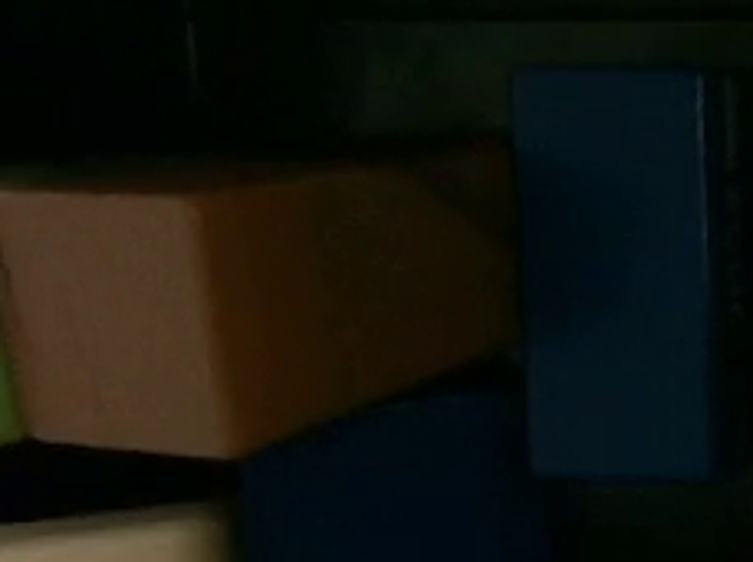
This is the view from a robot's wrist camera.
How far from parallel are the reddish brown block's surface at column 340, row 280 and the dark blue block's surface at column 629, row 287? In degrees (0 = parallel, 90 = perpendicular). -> 80 degrees
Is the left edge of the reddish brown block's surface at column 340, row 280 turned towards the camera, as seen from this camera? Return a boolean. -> true
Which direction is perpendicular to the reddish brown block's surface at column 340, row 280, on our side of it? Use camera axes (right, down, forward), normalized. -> (0.72, 0.01, -0.69)
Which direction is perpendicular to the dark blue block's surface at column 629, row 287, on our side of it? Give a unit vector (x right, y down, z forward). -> (-0.55, 0.10, -0.83)
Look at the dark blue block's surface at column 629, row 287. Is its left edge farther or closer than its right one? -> farther
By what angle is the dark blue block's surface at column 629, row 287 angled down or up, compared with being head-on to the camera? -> 7 degrees down
